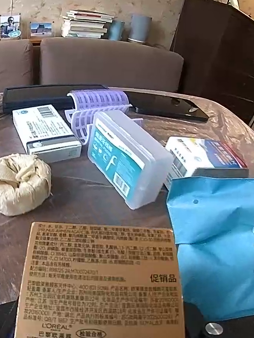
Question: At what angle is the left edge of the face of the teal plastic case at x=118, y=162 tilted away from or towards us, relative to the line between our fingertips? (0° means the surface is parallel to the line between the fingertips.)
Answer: away from us by 59 degrees

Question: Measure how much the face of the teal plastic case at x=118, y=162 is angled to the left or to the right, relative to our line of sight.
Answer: to the left by 55 degrees

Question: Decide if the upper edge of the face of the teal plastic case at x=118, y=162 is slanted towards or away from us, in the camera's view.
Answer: towards us

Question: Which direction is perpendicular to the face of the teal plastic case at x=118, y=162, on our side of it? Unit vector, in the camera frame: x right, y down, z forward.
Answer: [-0.78, 0.21, -0.59]

